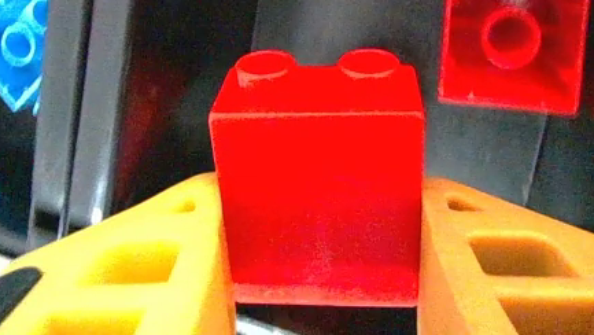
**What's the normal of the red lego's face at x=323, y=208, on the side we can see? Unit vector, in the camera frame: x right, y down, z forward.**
(-0.10, 0.58, -0.81)

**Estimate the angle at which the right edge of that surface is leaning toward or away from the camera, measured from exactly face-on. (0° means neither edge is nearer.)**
Toward the camera by 5°

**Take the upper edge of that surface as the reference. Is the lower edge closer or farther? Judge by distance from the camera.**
Farther

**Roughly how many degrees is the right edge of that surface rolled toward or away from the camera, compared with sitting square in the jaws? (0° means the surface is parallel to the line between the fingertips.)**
Toward the camera by 4°

